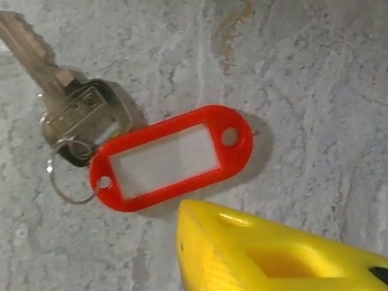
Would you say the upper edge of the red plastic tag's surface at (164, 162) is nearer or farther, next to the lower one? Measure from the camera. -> nearer
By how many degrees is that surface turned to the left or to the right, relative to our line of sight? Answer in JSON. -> {"direction": "right", "degrees": 13}
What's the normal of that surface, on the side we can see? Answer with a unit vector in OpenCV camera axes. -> [0.28, 0.22, -0.93]
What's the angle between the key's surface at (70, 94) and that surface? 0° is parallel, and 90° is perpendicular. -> 4 degrees
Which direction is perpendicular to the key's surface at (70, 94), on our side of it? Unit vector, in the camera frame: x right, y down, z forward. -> [0.23, 0.19, -0.96]
